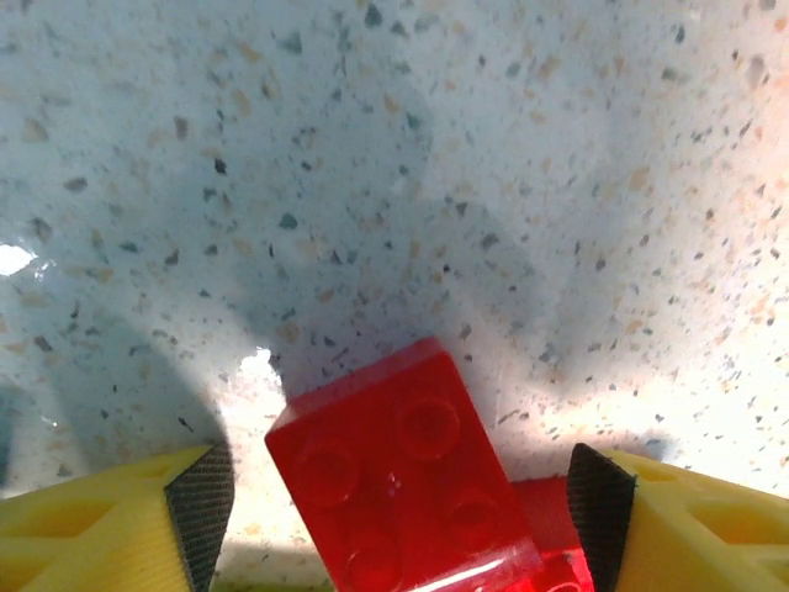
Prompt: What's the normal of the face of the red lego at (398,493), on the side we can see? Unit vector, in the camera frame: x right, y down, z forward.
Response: x=0.07, y=0.15, z=-0.99

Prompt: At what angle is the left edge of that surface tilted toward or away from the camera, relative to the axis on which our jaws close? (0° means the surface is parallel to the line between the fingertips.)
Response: 5° toward the camera

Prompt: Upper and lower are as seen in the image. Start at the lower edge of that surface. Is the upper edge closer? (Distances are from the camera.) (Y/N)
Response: Y

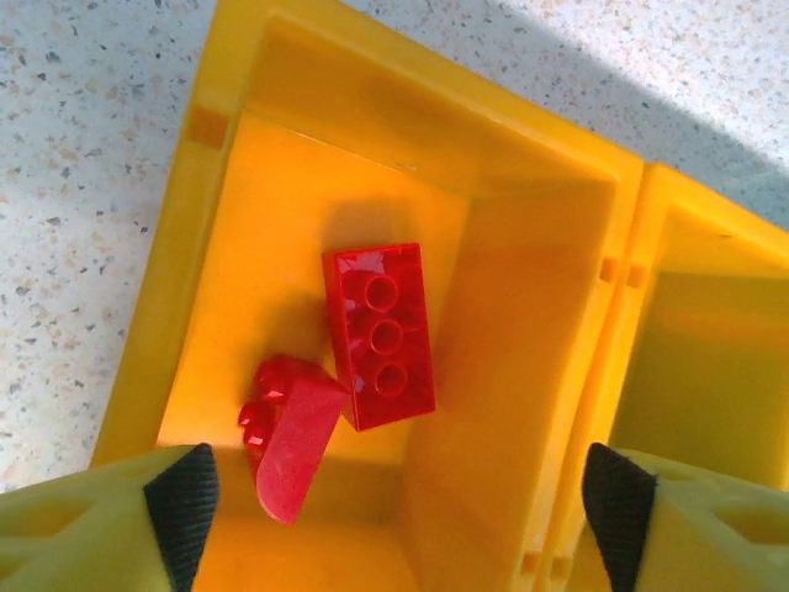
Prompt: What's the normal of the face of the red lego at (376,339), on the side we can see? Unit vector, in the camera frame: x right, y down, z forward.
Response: x=0.40, y=0.12, z=-0.91

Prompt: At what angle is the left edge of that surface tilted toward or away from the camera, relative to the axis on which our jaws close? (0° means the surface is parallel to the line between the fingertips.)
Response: 25° toward the camera

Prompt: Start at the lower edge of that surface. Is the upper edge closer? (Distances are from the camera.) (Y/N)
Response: Y

